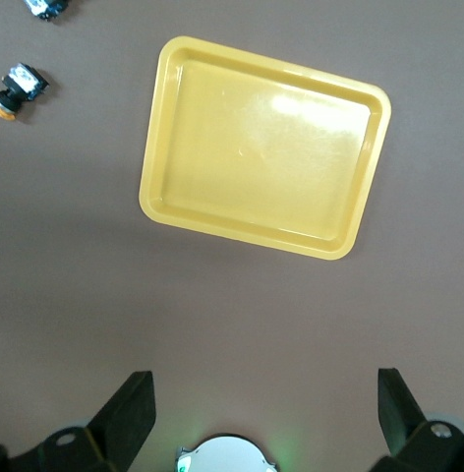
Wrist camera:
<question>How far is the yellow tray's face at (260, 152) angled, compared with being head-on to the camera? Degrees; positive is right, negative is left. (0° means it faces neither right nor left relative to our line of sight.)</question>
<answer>-4</answer>
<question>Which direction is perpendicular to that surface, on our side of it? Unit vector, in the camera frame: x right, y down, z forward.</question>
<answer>(-0.13, 0.25, -0.96)</answer>
